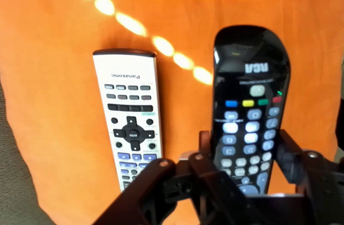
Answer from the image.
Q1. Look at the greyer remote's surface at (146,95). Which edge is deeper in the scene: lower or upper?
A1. Lower

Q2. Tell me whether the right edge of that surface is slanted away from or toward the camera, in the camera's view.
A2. Toward

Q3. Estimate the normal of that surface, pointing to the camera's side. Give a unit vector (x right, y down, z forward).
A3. x=-0.11, y=0.47, z=-0.88

